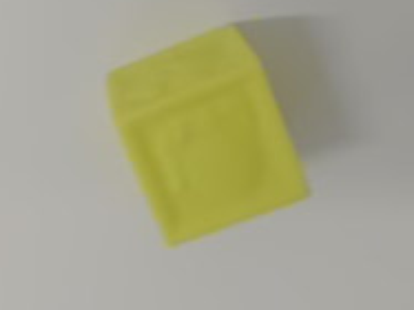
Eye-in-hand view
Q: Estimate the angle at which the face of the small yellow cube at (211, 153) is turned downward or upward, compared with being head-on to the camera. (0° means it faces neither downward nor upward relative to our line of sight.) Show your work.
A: Normal (right, down, forward): x=0.09, y=0.38, z=-0.92
Result: Downward by 23 degrees
